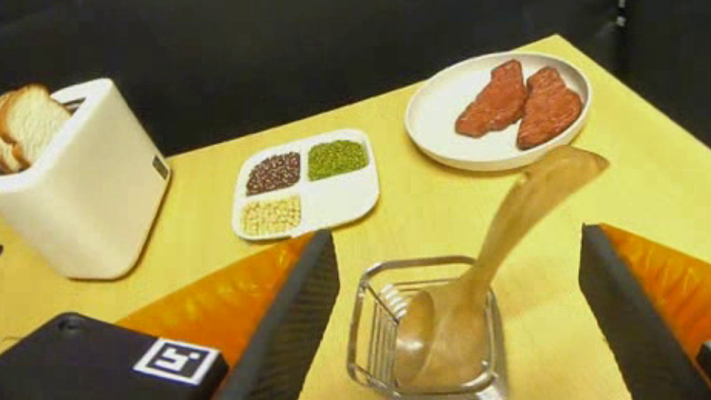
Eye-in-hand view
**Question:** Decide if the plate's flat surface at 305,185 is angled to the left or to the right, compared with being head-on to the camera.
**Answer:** Left.

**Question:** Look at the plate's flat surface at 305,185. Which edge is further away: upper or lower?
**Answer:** Upper.

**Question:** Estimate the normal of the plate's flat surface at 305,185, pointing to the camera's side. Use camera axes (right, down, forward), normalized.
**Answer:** [-0.33, -0.66, -0.67]

